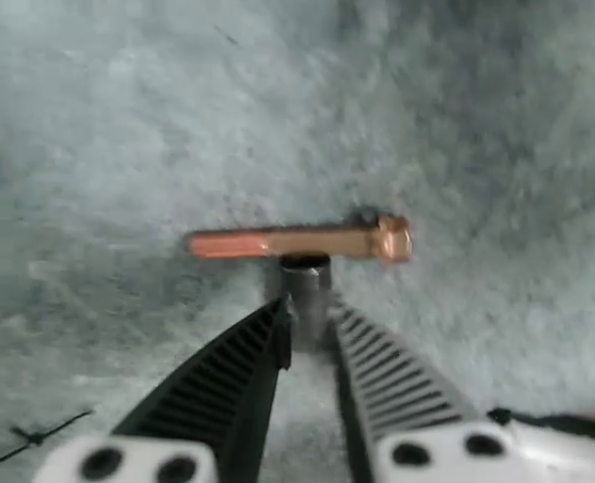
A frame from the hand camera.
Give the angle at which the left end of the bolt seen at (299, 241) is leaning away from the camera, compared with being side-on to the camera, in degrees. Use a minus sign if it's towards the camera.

10

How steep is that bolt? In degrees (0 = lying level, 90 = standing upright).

3°

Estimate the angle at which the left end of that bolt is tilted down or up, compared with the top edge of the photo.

2° down

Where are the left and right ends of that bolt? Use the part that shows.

(184, 245) and (411, 237)

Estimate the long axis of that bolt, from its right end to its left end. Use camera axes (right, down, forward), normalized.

x=-0.99, y=0.04, z=0.16

